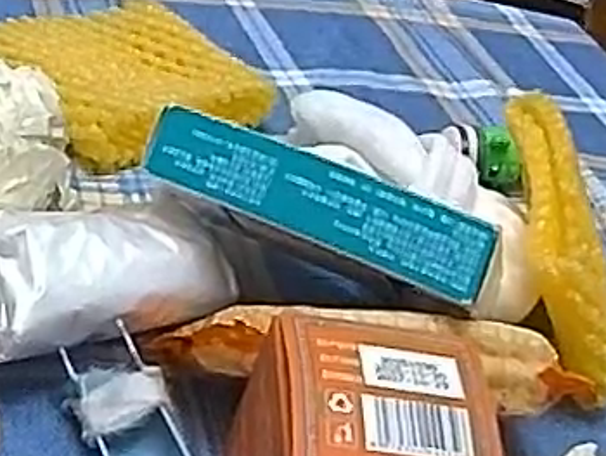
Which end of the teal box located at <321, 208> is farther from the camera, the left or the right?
the left end
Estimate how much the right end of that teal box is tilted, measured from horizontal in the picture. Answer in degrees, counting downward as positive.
23
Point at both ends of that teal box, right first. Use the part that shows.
<488, 282> and <150, 138>
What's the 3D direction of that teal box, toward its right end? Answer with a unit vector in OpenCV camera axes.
[0.89, 0.37, -0.28]
